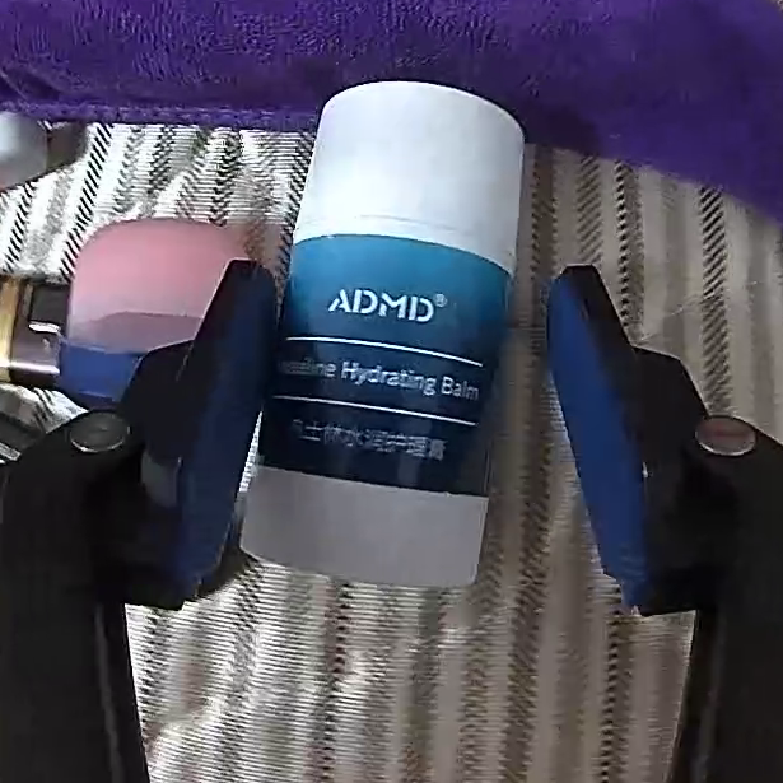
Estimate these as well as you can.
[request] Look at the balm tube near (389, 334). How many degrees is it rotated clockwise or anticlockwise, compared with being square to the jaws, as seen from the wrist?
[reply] clockwise by 9°
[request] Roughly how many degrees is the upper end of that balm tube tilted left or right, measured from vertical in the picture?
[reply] right by 7°
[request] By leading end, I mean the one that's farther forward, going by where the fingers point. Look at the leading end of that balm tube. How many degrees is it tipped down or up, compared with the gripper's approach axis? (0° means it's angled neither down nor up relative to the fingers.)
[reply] up by 49°
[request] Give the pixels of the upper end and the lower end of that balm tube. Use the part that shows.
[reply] (421, 83) and (358, 583)
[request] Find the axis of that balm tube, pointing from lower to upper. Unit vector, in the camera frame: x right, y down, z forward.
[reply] (0.12, -0.99, 0.06)
